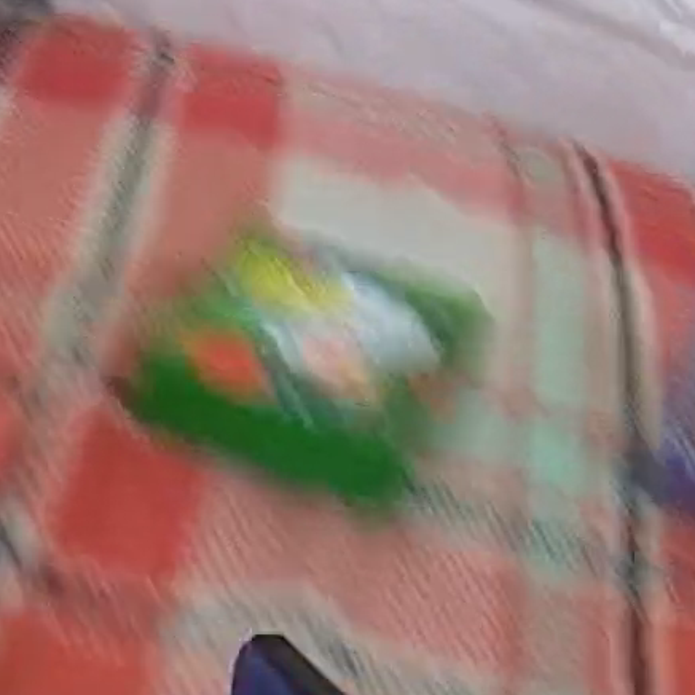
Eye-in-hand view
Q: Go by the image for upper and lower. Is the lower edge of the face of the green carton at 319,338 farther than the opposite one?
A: No.
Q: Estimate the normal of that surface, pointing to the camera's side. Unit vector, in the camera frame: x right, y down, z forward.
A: [0.17, -0.77, -0.62]
